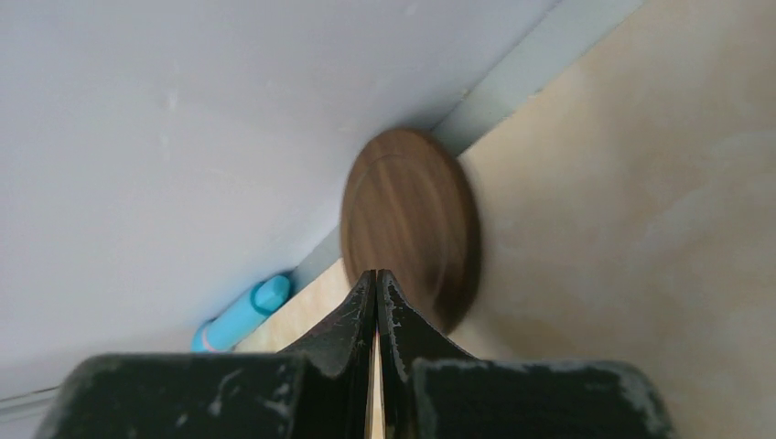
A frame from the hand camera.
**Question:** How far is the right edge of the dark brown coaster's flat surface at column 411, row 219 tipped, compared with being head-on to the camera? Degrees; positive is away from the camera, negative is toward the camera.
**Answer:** -52

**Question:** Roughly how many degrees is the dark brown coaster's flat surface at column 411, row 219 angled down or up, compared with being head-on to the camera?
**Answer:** 4 deg down

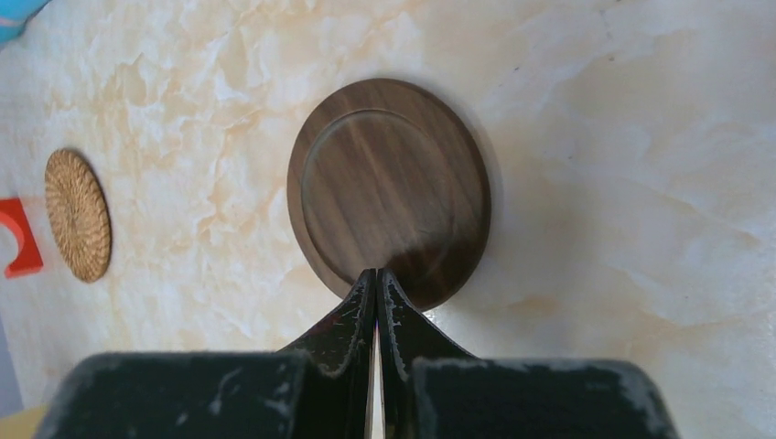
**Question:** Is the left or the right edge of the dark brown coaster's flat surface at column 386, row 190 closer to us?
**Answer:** right

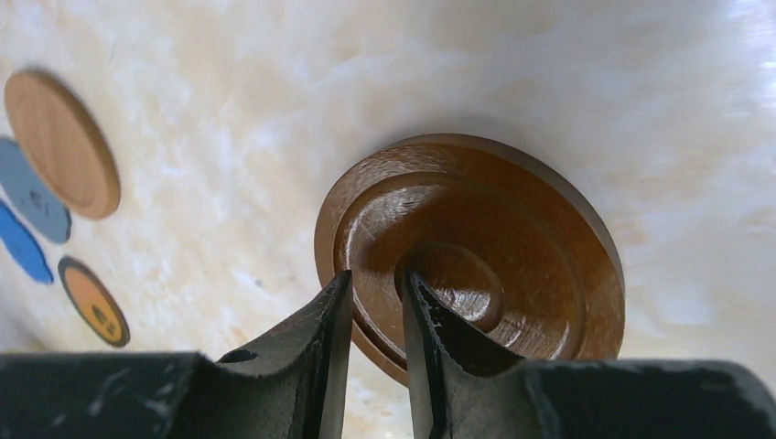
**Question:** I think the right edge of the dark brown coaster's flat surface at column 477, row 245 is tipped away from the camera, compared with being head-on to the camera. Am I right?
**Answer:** no

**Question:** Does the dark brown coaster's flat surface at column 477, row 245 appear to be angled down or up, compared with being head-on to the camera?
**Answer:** down

